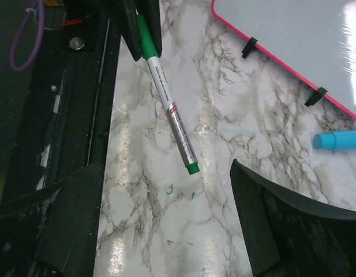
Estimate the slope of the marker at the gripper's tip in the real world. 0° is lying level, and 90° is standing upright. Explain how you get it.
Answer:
Ends: upper column 136, row 15; lower column 194, row 173
Axis, lower to upper (right, down, forward): (-0.34, -0.93, 0.13)
Up: (0.01, -0.31, -0.95)
Result: 9°
